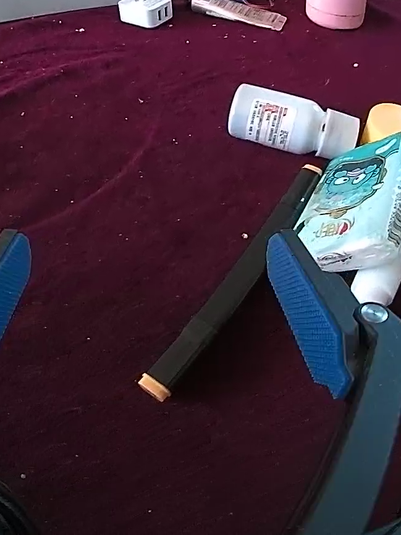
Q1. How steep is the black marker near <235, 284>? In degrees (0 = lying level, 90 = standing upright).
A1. 1°

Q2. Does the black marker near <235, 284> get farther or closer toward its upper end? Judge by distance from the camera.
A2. farther

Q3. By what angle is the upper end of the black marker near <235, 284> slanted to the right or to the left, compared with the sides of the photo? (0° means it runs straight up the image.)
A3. right by 36°

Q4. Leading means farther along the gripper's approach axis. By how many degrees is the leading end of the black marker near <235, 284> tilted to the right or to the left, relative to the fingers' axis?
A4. right by 43°

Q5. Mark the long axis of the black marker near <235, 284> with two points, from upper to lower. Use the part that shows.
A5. <311, 166> and <148, 393>

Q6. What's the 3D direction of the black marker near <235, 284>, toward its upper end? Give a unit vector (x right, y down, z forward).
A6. [0.56, -0.71, 0.42]

